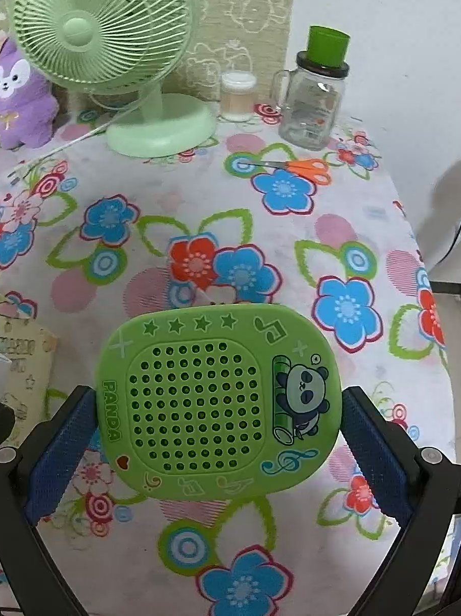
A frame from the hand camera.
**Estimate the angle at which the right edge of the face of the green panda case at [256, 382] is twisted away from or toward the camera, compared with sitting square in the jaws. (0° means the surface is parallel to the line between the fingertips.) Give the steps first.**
Normal (right, down, forward): (0.02, -0.19, -0.98)
Line between the fingertips: (1.00, 0.00, 0.04)
Result: 1 deg toward the camera

